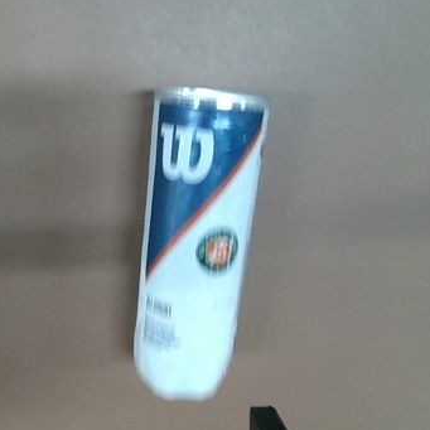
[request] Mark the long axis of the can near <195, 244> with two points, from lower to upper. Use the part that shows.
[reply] <177, 400> and <212, 89>
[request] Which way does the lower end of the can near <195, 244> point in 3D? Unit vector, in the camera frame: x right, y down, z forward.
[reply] [-0.12, 0.95, 0.28]
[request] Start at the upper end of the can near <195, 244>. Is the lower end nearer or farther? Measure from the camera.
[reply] farther
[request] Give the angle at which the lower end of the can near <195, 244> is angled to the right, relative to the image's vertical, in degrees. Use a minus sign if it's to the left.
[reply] -7
